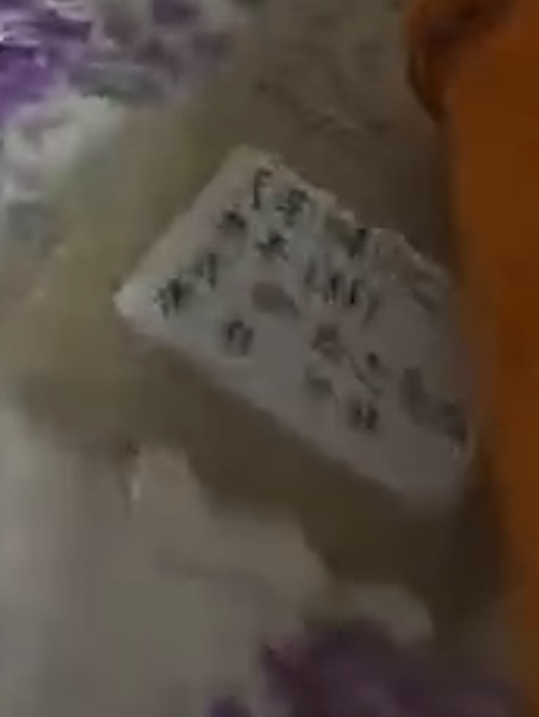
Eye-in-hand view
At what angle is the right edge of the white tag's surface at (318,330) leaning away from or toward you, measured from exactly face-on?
7° away from me
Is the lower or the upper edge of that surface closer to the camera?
the lower edge
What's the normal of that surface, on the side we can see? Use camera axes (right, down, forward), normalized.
[0.08, -0.57, -0.82]
